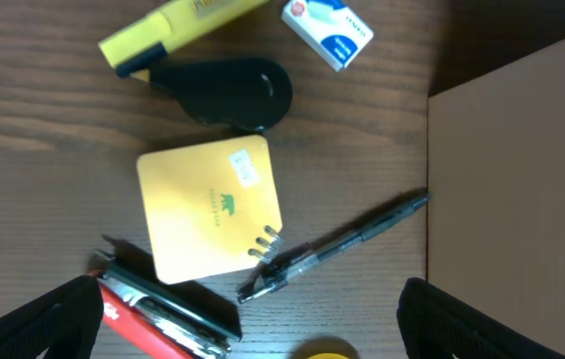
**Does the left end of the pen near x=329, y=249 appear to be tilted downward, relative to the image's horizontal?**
Yes.

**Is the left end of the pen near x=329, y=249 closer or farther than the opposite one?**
Closer.

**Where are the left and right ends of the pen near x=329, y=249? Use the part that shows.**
x=235, y=295 and x=430, y=199

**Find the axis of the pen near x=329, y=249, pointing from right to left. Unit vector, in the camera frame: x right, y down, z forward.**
(-0.89, 0.42, -0.16)

